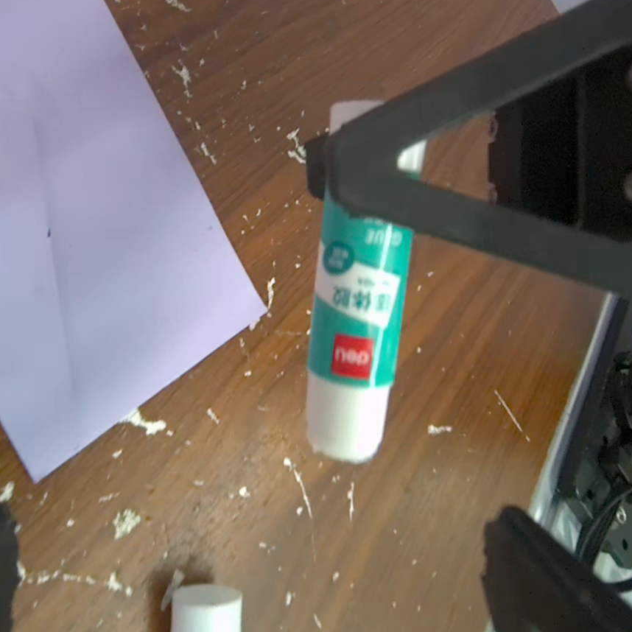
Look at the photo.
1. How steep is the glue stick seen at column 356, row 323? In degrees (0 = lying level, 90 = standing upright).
28°
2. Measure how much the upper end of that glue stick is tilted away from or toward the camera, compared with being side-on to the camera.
Toward by 23°
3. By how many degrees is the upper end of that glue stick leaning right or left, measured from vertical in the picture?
Right by 6°
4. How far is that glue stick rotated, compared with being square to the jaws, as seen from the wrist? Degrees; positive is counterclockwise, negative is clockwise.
-4
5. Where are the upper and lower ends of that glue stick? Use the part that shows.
column 370, row 195 and column 341, row 460
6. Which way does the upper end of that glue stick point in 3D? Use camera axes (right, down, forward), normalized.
(0.10, -0.93, -0.36)
